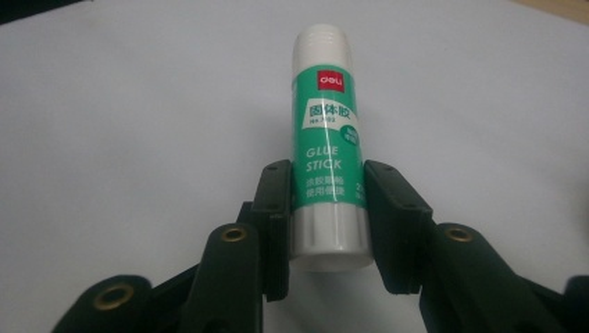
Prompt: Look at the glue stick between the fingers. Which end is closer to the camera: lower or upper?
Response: Lower.

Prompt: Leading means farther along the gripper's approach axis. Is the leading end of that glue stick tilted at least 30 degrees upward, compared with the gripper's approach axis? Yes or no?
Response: Yes.

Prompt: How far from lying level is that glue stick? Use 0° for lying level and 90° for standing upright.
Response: 9 degrees.

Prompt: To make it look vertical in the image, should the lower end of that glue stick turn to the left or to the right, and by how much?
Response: Turn it left by 3 degrees.

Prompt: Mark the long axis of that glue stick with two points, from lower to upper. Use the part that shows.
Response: (331, 271) and (319, 25)

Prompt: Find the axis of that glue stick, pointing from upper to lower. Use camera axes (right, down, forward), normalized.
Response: (-0.01, 0.89, -0.46)

